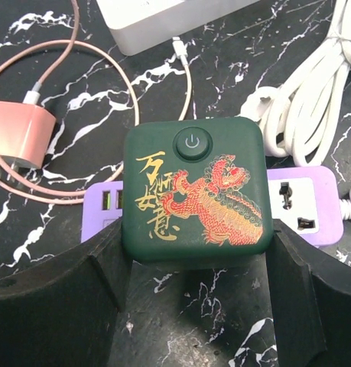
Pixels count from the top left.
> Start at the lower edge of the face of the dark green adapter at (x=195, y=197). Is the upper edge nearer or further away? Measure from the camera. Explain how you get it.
Normal (right, down, forward): [-0.13, -0.33, -0.94]
Result: further away
